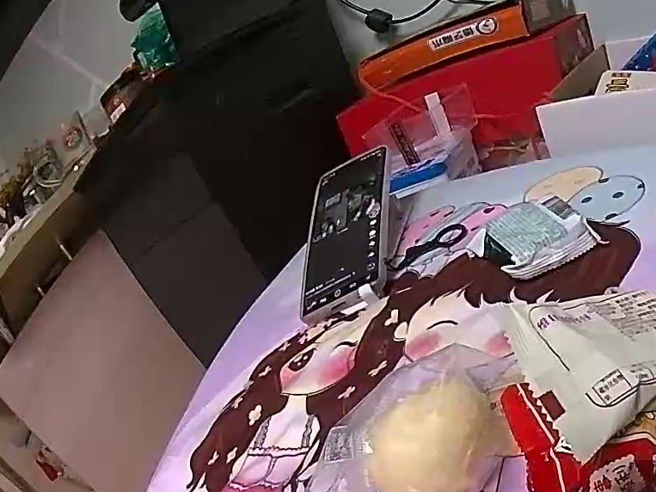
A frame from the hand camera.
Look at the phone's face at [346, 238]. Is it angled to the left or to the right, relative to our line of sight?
left

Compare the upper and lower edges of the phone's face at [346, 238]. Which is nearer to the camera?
lower

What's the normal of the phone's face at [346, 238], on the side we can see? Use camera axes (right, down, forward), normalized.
x=-0.60, y=-0.56, z=-0.58

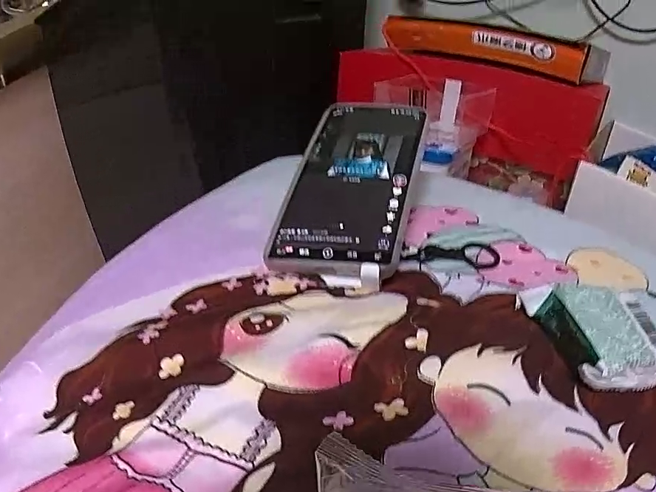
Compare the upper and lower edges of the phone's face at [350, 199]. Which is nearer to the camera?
lower

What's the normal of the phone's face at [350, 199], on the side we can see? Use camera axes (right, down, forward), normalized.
x=-0.16, y=-0.61, z=-0.77

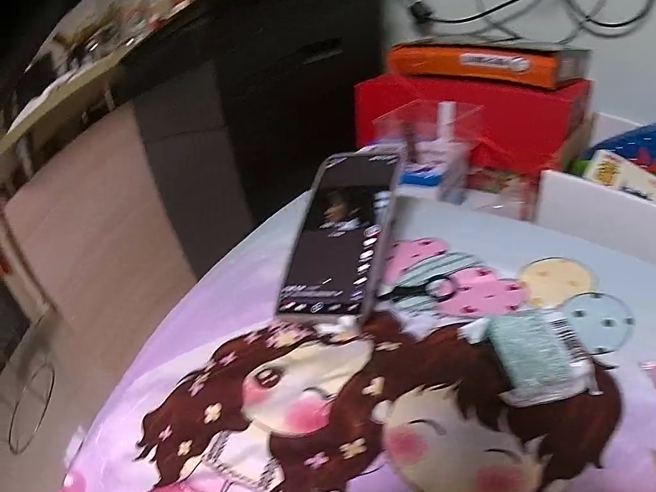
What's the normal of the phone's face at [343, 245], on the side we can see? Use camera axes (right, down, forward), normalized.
x=-0.35, y=-0.54, z=-0.77

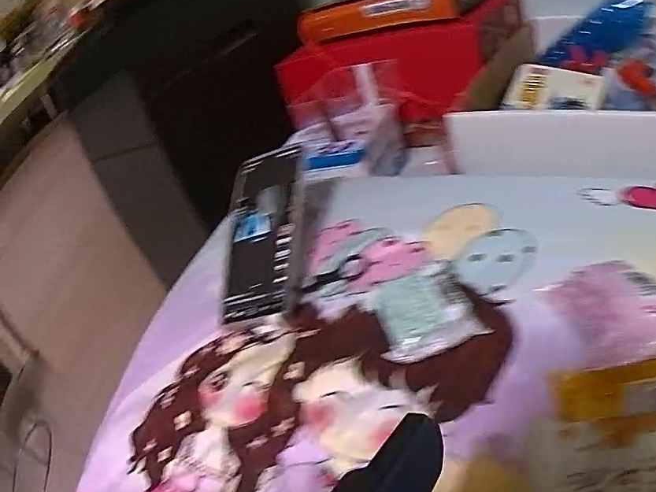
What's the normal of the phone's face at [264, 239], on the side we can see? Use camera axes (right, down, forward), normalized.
x=-0.48, y=-0.43, z=-0.76

